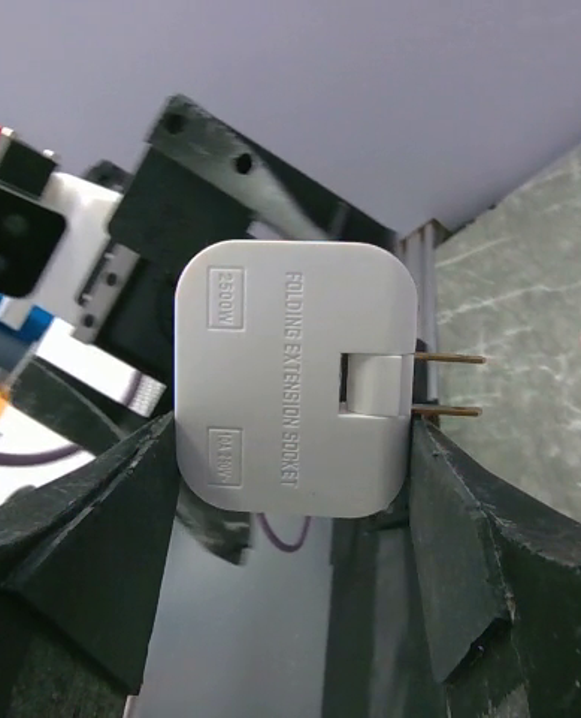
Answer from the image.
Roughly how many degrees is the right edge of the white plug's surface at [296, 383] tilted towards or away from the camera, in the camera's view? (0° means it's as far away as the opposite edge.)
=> towards the camera by 5°
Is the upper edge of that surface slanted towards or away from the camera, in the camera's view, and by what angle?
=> towards the camera by 9°
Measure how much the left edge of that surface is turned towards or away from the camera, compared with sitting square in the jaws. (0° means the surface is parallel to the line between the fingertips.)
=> away from the camera by 2°
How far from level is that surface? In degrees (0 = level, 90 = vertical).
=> 65°
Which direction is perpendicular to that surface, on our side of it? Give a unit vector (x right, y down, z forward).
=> (-0.09, 0.11, -0.99)
